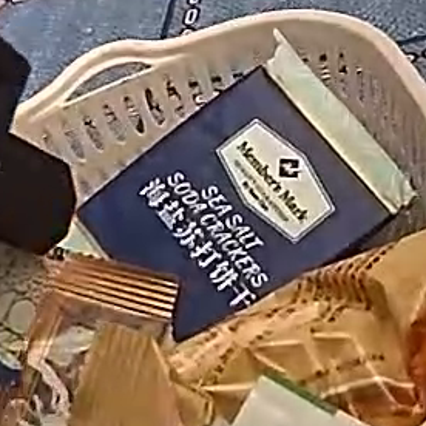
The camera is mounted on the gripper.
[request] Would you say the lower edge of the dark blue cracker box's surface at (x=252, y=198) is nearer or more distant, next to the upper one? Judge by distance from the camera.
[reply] nearer
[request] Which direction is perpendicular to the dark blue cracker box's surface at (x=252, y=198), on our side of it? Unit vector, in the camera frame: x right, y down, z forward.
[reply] x=-0.13, y=-0.23, z=-0.96
